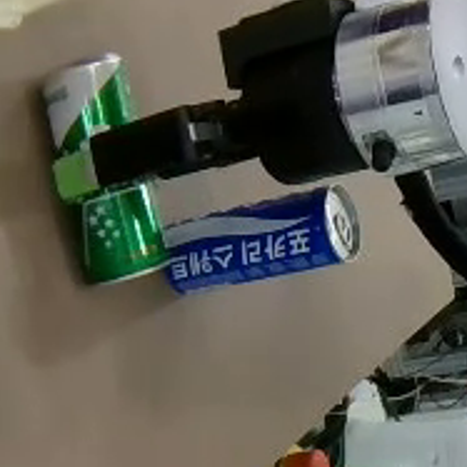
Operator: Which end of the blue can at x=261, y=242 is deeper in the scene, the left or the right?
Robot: the left end
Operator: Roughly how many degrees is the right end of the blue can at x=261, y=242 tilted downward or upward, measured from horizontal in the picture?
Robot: 12 degrees upward
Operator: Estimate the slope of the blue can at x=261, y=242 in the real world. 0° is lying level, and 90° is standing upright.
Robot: 86 degrees
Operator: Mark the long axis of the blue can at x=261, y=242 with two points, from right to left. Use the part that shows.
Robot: x=357, y=222 and x=164, y=264
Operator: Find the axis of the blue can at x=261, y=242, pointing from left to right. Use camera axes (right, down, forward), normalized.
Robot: x=0.87, y=-0.19, z=-0.45
